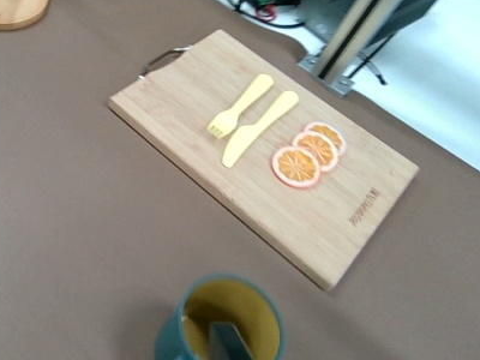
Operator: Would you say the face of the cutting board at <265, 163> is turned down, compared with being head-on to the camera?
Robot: no
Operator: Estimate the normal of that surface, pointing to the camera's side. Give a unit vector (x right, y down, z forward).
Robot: [0.36, -0.55, -0.75]
